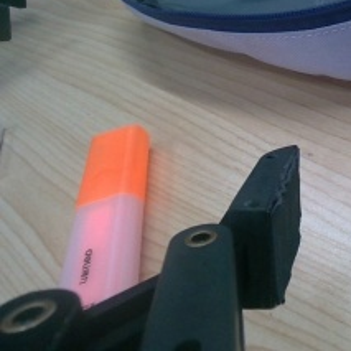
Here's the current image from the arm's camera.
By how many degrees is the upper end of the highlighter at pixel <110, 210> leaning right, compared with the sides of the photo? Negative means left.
10
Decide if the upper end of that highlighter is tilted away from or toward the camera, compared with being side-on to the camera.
away
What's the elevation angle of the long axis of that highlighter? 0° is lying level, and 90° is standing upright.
1°
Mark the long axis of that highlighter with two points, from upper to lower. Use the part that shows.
<125, 123> and <94, 306>
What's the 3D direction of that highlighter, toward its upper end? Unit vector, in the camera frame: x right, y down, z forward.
x=0.02, y=-0.78, z=0.63
